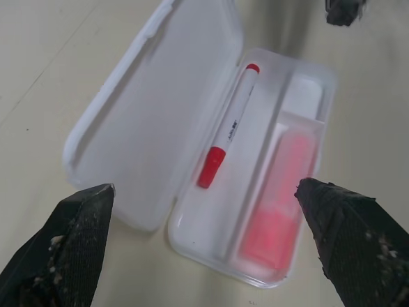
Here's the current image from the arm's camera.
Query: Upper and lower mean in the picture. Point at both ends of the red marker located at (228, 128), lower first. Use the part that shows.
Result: (202, 187) and (255, 64)
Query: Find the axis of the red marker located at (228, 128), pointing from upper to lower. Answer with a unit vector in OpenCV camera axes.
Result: (-0.37, 0.82, -0.43)
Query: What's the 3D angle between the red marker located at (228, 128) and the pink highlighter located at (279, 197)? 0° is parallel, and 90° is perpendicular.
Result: 1 deg.
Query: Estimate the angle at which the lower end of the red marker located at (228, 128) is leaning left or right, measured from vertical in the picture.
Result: Left by 23 deg.
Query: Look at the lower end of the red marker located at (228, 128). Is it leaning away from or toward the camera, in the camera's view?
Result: Toward the camera.
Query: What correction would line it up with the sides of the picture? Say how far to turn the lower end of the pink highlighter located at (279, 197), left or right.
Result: Turn it right by 17 deg.
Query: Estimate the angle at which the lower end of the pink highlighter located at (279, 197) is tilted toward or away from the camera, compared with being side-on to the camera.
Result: Toward the camera by 25 deg.
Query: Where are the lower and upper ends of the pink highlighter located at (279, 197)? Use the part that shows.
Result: (259, 264) and (299, 129)
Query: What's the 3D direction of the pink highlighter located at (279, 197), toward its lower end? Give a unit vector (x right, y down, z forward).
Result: (-0.36, 0.81, -0.45)
